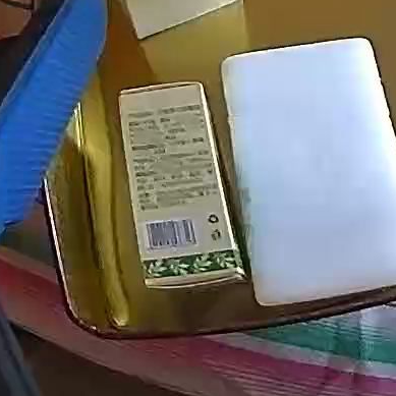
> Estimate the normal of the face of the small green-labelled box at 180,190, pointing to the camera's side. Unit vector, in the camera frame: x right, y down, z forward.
[-0.11, -0.19, -0.97]
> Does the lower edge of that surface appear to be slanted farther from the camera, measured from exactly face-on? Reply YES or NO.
NO
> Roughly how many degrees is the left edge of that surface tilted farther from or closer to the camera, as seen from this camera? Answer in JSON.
{"direction": "farther", "degrees": 8}
